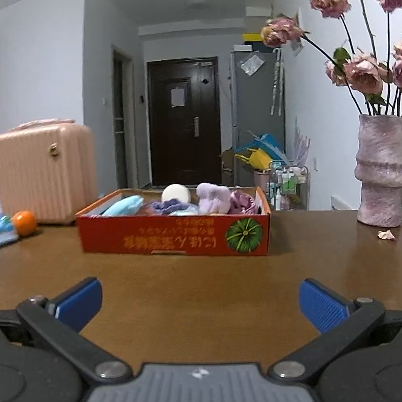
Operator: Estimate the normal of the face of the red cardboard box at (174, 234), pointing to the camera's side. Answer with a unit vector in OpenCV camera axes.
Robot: (-0.10, 0.28, -0.95)
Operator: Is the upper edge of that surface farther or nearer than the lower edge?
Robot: Nearer.
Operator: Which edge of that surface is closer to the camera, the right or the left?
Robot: Right.
